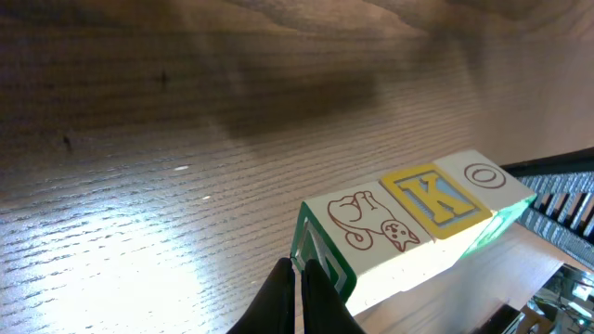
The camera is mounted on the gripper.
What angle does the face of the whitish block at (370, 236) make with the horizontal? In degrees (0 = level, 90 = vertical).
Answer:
65 degrees
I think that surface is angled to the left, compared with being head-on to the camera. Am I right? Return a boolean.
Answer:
false
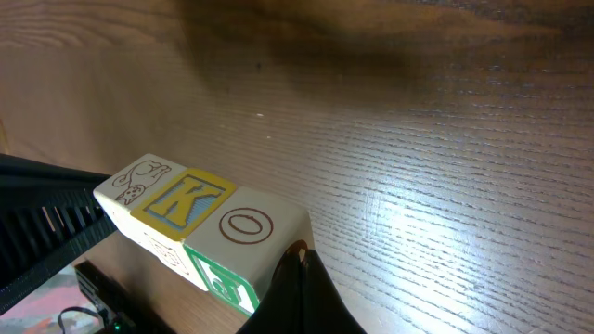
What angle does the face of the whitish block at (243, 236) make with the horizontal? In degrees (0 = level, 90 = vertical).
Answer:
65 degrees
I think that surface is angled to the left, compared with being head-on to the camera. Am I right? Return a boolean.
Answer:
true
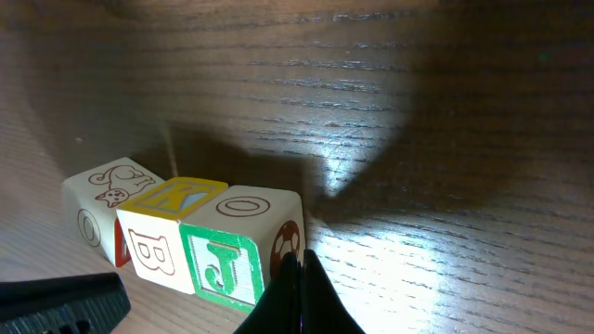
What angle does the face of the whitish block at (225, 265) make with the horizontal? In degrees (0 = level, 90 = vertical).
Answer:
2 degrees
